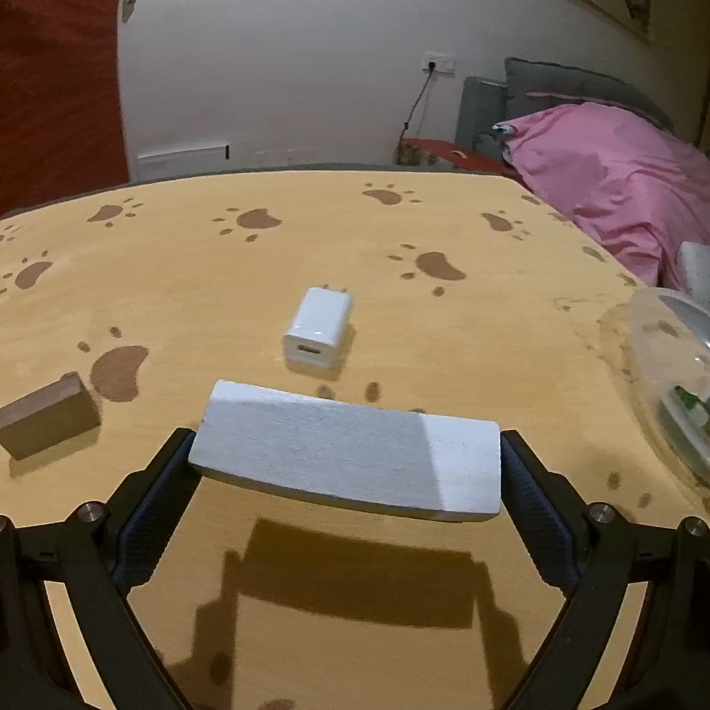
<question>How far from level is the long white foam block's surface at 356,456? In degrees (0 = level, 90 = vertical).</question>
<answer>9 degrees.</answer>
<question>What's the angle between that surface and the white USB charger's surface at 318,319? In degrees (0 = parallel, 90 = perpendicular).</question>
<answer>6 degrees.</answer>
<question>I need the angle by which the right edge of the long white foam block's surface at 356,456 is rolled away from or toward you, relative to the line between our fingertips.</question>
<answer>Away from me by 1 degree.</answer>
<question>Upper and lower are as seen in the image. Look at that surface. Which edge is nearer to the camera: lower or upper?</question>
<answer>The lower edge.</answer>
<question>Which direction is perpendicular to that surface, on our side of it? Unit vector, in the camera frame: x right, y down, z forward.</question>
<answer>(0.06, -0.58, -0.81)</answer>
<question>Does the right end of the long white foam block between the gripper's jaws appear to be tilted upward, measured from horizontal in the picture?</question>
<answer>No.</answer>
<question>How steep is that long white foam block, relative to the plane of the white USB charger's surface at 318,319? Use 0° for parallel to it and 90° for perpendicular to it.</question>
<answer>2 degrees.</answer>
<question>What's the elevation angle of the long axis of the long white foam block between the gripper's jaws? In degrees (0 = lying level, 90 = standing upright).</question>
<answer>2 degrees.</answer>
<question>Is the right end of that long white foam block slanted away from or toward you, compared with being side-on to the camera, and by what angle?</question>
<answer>Toward me by 1 degree.</answer>
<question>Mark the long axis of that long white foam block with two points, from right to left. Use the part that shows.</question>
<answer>505,476 and 195,422</answer>
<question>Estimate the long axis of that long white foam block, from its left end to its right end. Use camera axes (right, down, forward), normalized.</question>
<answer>(0.99, 0.16, -0.05)</answer>
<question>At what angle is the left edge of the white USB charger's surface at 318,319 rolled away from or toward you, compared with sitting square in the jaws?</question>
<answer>Toward me by 4 degrees.</answer>
